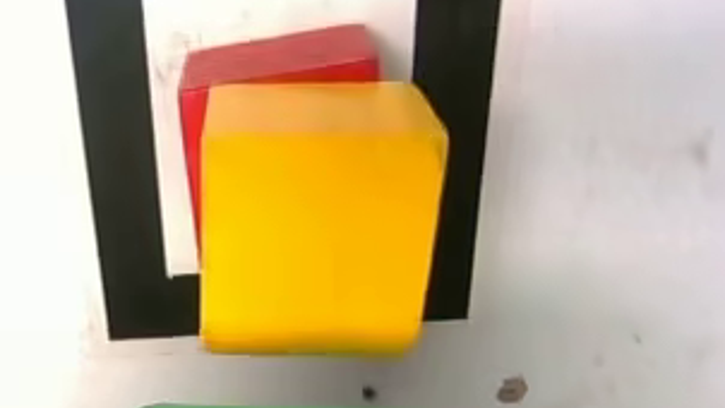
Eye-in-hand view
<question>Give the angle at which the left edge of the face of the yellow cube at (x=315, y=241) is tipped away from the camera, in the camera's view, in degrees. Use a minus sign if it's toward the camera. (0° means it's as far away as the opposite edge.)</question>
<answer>-5</answer>
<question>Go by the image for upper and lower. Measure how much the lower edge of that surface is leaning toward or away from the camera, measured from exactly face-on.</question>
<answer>18 deg away from the camera.</answer>
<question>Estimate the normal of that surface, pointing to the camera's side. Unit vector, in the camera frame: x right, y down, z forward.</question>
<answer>x=0.12, y=0.27, z=-0.95</answer>
